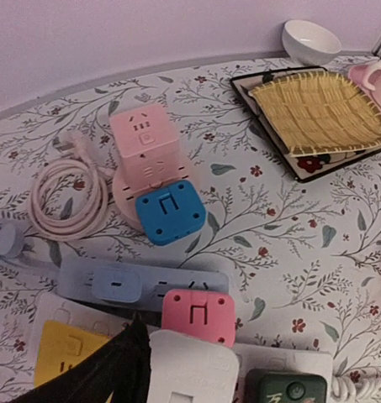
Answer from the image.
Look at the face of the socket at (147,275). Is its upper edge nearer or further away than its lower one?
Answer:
further away
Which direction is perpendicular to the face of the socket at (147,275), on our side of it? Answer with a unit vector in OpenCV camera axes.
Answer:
x=0.04, y=-0.47, z=-0.88
